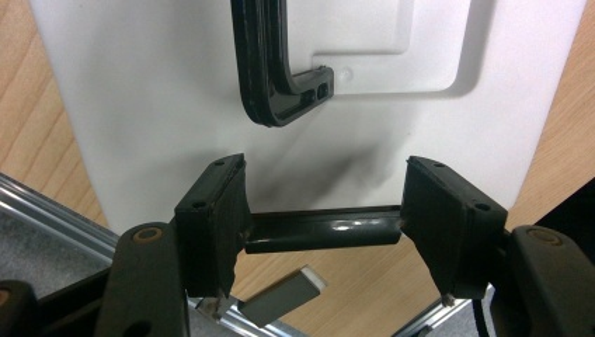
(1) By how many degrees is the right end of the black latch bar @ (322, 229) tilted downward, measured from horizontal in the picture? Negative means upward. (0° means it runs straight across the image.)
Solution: -5
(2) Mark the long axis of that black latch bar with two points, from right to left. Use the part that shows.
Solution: (401, 222) and (245, 236)
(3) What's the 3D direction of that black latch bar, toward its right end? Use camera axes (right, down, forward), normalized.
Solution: [1.00, -0.08, 0.03]
